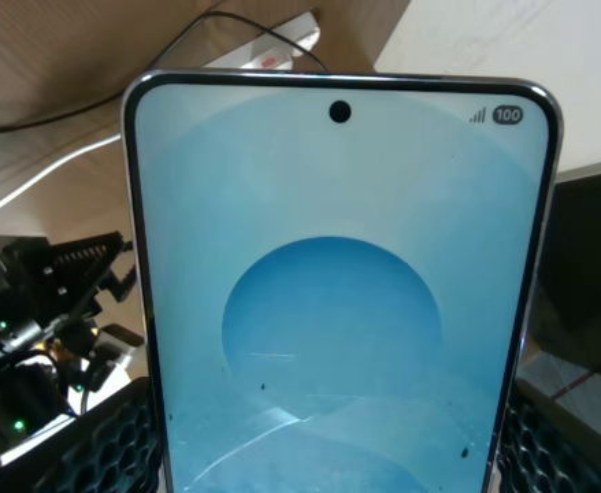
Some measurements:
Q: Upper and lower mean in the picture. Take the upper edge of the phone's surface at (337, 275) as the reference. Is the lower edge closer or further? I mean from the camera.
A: further
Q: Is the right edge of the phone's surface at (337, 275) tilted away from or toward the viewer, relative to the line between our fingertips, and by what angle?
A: toward by 1°
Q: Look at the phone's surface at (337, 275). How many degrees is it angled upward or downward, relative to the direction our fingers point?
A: up by 9°
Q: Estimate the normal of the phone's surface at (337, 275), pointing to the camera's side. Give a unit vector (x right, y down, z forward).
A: (-0.07, 0.30, -0.95)
